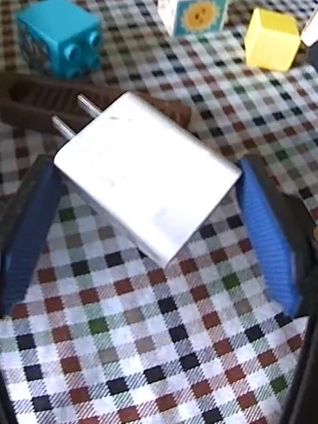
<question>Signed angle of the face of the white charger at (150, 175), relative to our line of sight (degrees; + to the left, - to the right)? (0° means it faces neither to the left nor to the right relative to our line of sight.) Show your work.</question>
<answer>Normal (right, down, forward): (0.01, -0.25, -0.97)
Result: 1</answer>
